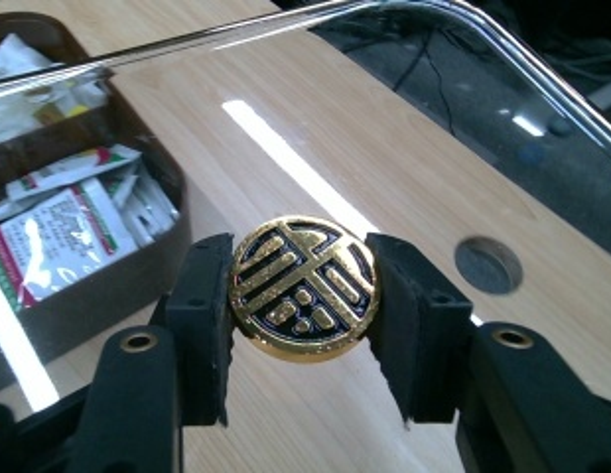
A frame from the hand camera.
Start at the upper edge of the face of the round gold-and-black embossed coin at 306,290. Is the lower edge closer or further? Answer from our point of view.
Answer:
Closer
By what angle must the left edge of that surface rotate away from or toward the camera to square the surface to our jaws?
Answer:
Turn it toward the camera by 8 deg
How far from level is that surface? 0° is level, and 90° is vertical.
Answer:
12 deg
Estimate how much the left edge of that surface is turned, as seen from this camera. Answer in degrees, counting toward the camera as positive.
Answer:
-2
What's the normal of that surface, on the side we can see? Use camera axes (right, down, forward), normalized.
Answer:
(-0.04, -0.47, -0.88)
